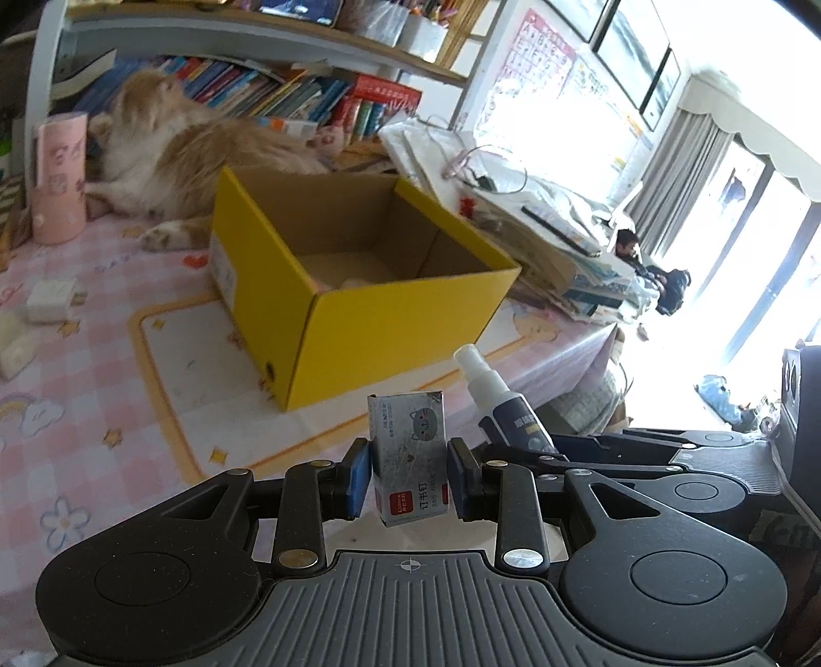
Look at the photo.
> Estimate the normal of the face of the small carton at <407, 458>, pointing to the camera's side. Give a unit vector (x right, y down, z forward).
[0.27, -0.20, -0.94]
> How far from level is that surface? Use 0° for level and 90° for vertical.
40°
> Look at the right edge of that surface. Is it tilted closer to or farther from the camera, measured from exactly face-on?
Farther from the camera
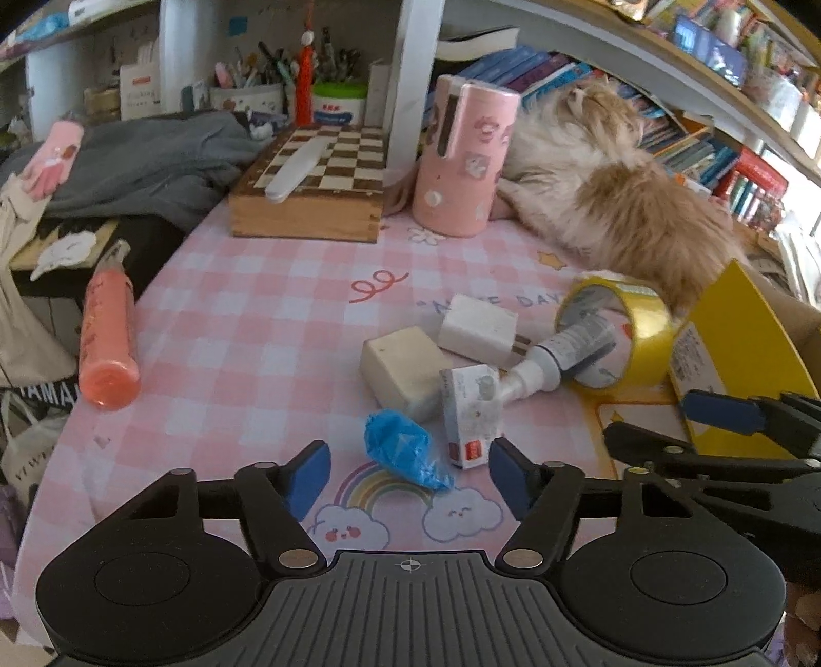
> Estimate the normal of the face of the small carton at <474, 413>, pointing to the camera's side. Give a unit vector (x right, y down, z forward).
[0.36, -0.13, -0.93]
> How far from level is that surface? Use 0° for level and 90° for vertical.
38°
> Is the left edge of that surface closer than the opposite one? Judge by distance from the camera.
Yes
